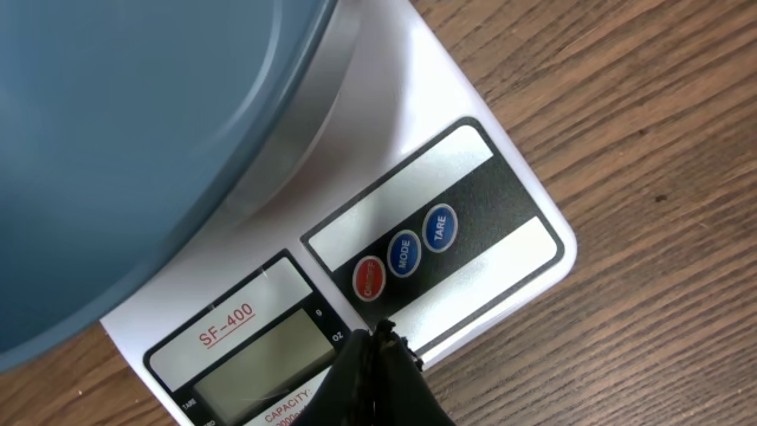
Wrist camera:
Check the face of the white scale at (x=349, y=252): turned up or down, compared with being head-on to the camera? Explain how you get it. Normal (right, down, forward): (-0.06, 0.11, -0.99)
Result: down
